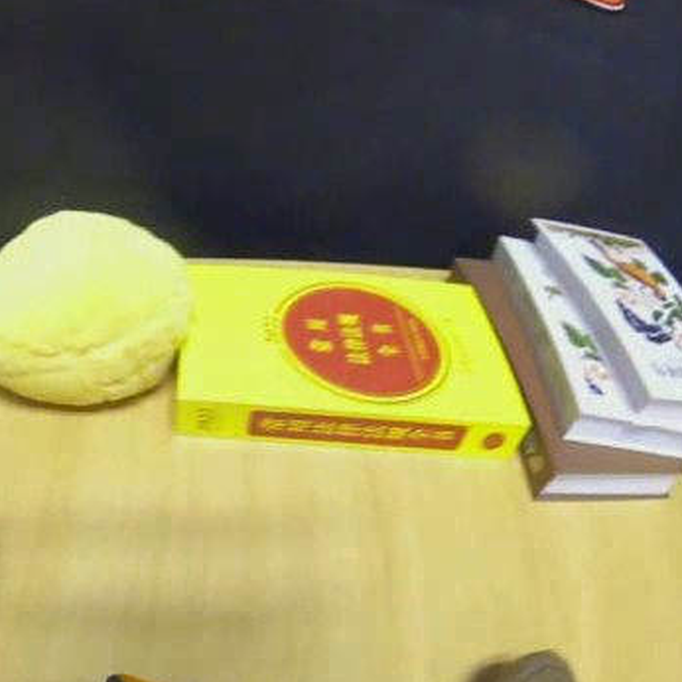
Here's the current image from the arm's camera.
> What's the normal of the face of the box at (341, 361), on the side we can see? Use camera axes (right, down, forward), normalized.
(0.17, -0.75, -0.64)
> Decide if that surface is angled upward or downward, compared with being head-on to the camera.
up
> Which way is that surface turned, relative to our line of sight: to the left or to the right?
right
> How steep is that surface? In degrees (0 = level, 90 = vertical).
1 deg
